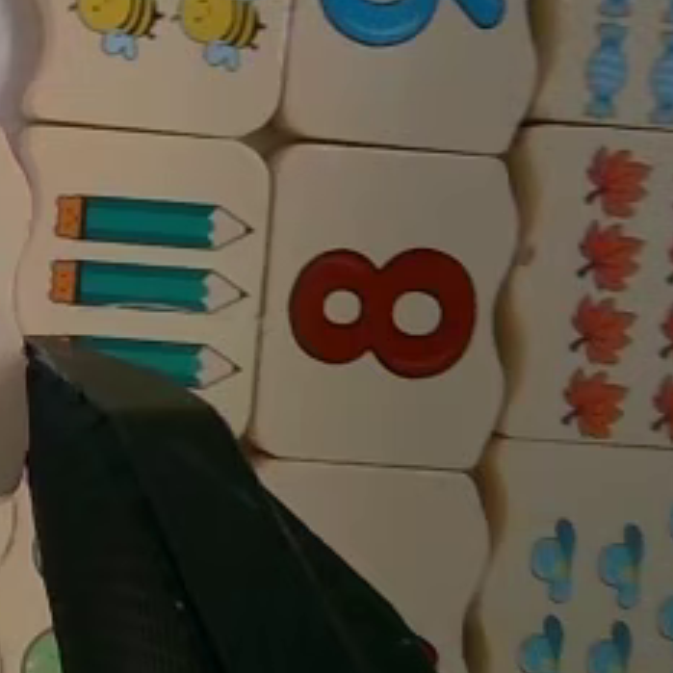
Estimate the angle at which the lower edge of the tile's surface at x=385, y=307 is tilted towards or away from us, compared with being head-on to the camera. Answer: away from us by 5 deg
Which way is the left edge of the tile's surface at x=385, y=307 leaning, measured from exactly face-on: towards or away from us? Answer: towards us
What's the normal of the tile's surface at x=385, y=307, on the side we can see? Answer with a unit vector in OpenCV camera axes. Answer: x=0.45, y=0.10, z=-0.89
